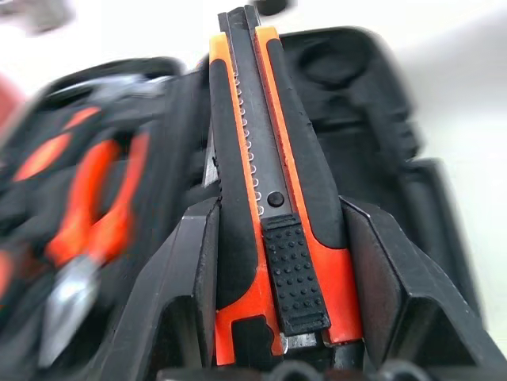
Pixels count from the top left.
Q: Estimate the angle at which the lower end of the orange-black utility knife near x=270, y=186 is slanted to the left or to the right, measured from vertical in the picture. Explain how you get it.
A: Ends: lower x=299, y=363; upper x=240, y=7
Result: 9° to the right.
